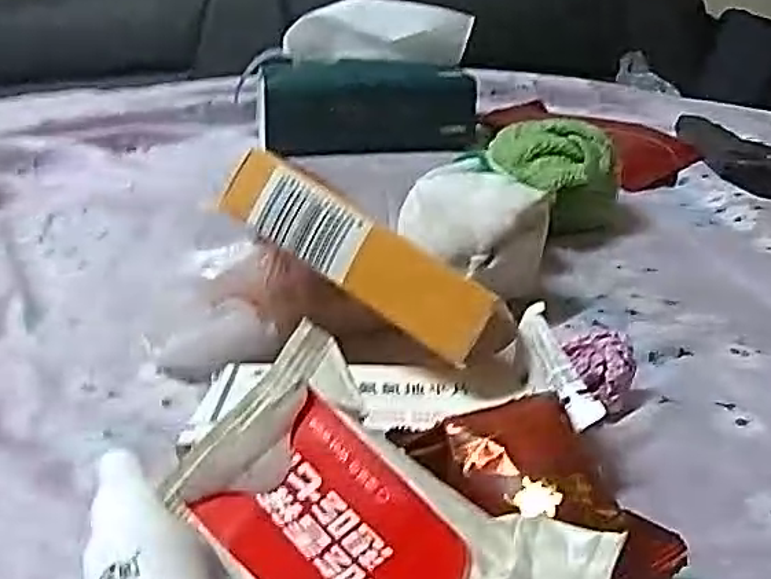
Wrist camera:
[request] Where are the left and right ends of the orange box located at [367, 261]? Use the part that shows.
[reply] [233, 173] and [500, 351]
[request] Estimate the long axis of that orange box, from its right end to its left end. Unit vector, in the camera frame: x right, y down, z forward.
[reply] (-0.79, -0.54, 0.30)
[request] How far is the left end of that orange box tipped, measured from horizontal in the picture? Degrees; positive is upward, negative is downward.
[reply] 34
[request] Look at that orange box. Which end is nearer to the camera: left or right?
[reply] Right
